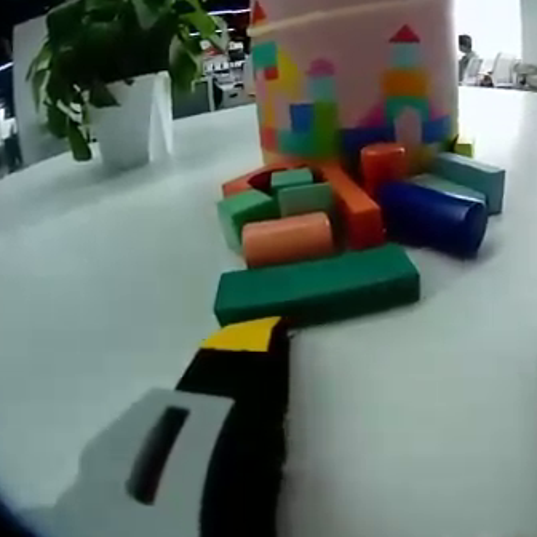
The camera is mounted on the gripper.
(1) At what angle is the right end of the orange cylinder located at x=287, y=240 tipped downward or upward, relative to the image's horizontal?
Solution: 10 degrees up
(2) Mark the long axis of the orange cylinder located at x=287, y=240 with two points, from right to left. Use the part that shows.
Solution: x=331, y=232 and x=242, y=247
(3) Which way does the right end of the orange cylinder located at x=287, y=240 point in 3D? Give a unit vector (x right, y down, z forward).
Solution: (0.98, -0.18, -0.10)
